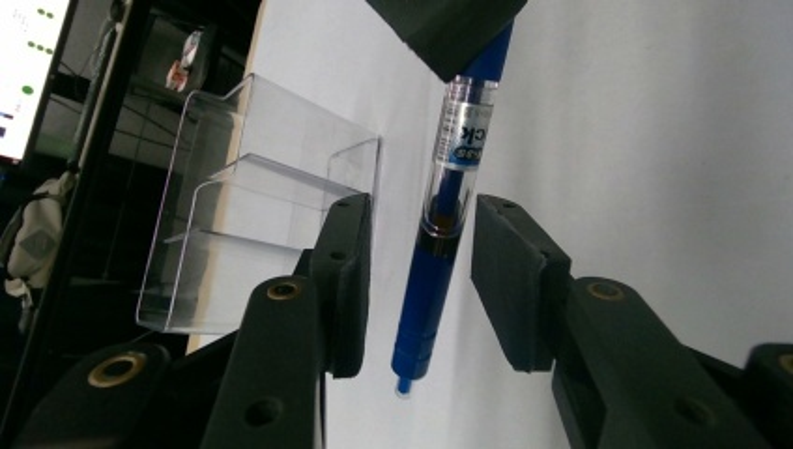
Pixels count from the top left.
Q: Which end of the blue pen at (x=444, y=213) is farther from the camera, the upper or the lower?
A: Lower.
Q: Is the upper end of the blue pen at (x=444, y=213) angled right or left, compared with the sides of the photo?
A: Right.
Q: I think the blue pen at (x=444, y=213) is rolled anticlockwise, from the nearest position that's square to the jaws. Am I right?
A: No.
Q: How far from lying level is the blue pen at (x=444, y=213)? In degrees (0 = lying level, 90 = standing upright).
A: 20°.
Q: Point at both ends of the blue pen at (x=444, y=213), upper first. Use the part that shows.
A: (x=488, y=21) and (x=402, y=396)
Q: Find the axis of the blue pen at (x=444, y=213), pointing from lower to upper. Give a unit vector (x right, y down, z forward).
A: (0.17, -0.91, -0.39)
